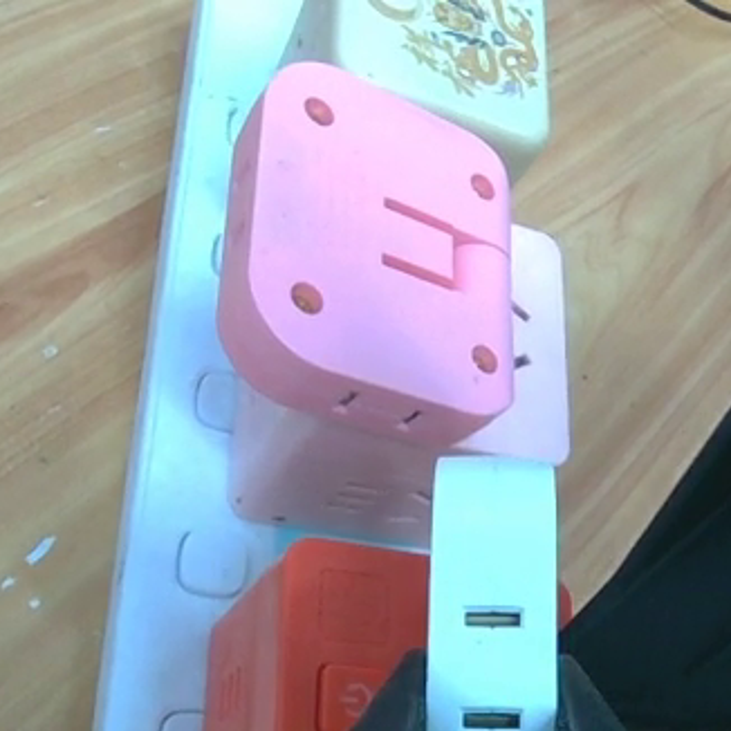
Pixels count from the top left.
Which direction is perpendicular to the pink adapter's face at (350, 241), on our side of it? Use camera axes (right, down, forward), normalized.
[0.42, -0.40, -0.81]

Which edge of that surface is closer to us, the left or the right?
The left edge.

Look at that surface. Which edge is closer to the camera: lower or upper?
The lower edge.

